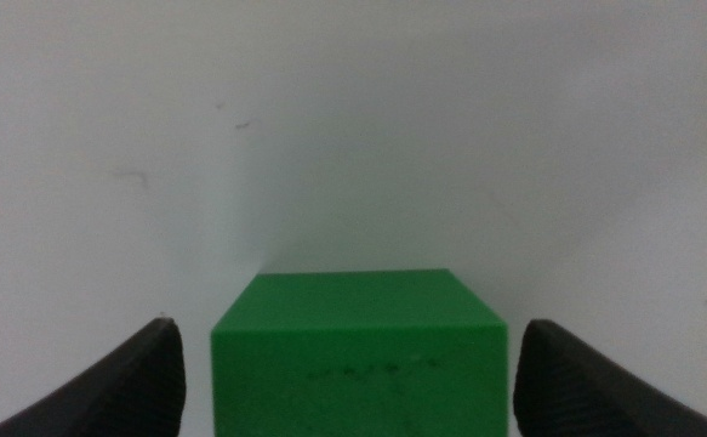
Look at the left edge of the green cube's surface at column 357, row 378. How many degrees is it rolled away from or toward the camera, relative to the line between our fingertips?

0°

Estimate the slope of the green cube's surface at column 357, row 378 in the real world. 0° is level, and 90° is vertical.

1°

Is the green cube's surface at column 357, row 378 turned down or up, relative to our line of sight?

down

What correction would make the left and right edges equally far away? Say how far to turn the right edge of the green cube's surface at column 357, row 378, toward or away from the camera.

turn it toward the camera by 4°

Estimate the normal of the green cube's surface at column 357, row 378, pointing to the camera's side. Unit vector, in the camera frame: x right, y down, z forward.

x=0.06, y=0.08, z=-0.99

